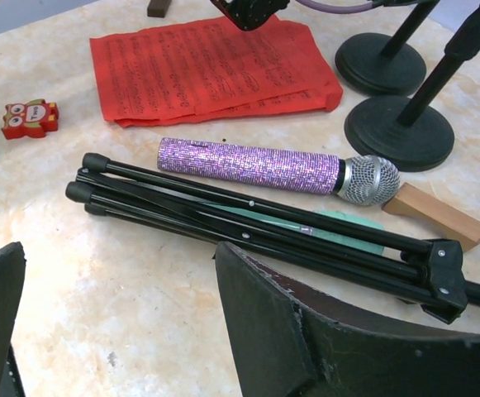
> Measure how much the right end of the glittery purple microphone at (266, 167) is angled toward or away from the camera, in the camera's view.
Away from the camera by 6°.
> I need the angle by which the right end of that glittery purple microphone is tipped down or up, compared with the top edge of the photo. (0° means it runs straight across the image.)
Down by 8°.
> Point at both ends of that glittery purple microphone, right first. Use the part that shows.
(399, 186) and (158, 152)
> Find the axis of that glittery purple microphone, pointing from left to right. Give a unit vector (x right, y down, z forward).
x=0.99, y=0.17, z=0.04
